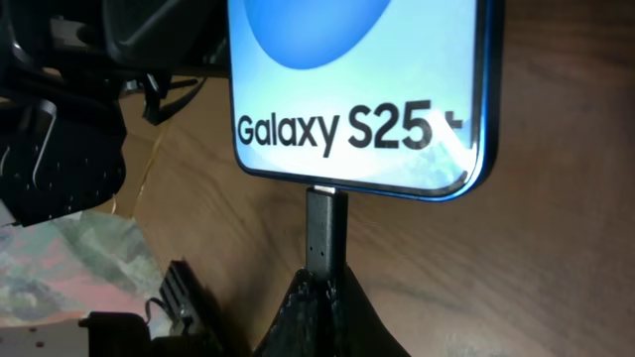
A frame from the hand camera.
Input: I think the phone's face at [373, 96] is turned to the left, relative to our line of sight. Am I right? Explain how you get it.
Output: Normal (right, down, forward): [-0.58, 0.14, -0.80]
Result: Yes
